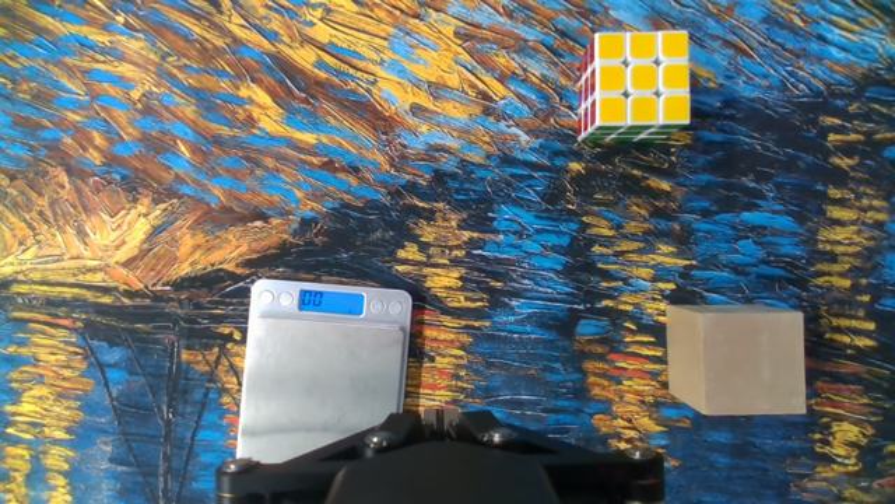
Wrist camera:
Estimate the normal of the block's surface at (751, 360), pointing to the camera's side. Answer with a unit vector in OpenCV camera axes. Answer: (0.00, 0.02, -1.00)
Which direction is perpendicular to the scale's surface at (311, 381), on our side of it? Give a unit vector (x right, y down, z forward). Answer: (-0.01, -0.05, -1.00)
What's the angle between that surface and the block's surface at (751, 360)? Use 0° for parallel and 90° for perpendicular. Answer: 4°
